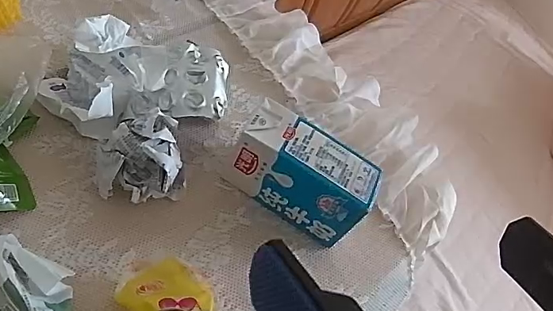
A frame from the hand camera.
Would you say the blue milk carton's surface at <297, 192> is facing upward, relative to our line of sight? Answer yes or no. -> no
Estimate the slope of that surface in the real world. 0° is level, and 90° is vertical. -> 89°
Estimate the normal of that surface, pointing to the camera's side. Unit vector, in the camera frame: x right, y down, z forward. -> x=-0.39, y=0.64, z=-0.66
